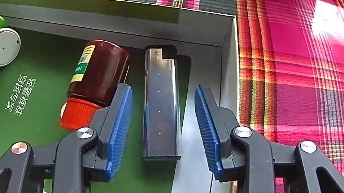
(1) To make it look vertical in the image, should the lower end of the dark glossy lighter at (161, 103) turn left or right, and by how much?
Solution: Turn it left by 1 degree.
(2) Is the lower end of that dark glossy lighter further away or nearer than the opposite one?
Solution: Nearer.
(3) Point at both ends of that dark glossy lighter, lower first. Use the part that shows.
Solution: (162, 160) and (160, 45)
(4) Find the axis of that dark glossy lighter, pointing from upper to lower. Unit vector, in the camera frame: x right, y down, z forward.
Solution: [0.04, 0.92, -0.38]
